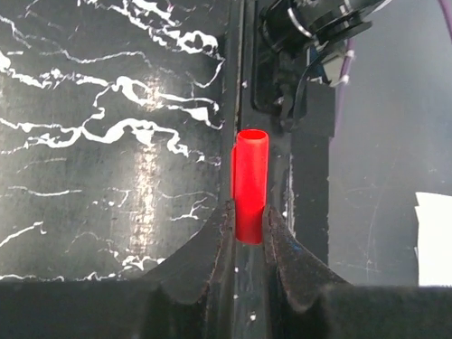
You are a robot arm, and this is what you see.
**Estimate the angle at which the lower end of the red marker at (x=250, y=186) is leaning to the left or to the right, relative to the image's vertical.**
2 deg left

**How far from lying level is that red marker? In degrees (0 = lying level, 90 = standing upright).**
21 deg

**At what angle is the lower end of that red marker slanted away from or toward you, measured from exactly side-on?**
18 deg away

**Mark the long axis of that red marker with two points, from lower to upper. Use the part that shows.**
(x=248, y=244) and (x=252, y=129)

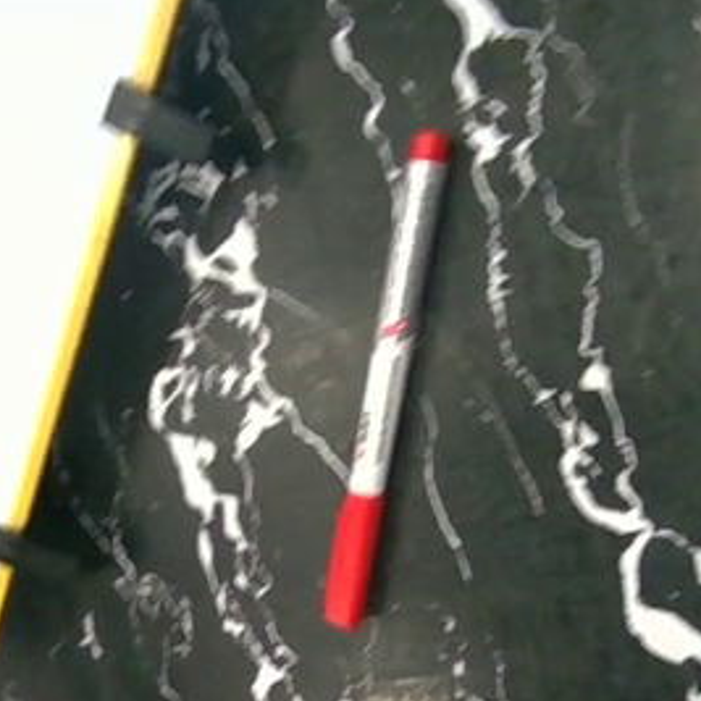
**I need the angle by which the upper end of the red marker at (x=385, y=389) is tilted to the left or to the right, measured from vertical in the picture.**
10 deg right

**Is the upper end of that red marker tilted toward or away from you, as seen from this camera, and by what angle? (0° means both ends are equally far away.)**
6 deg toward

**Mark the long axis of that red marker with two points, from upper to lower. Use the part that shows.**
(x=431, y=131) and (x=341, y=628)

